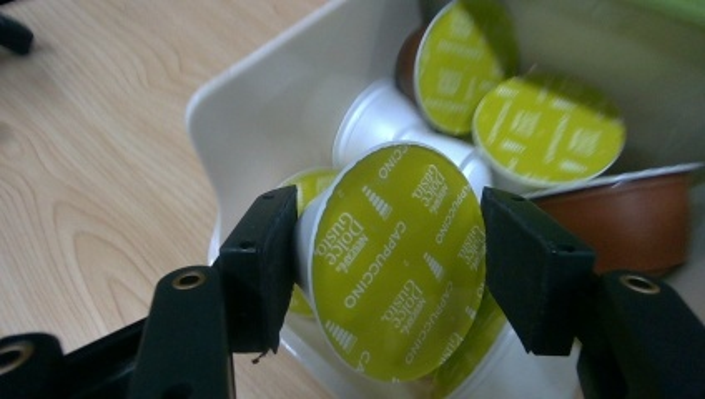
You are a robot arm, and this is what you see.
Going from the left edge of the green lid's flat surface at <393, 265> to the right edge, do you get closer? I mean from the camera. no
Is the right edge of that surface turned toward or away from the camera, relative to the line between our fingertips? away from the camera
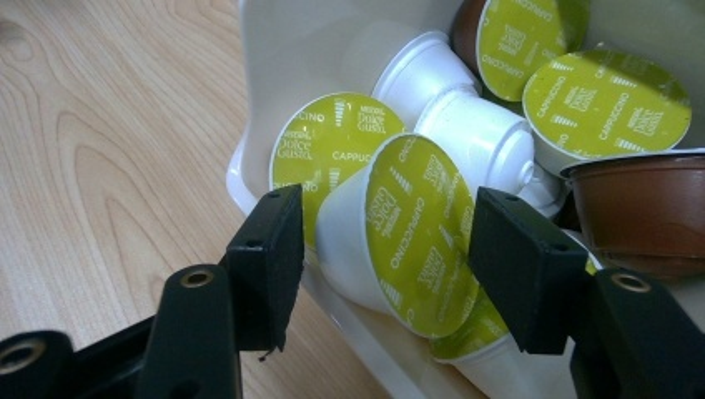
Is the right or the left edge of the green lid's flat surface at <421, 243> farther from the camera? the right edge
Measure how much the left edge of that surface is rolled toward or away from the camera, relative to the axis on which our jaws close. toward the camera by 36 degrees
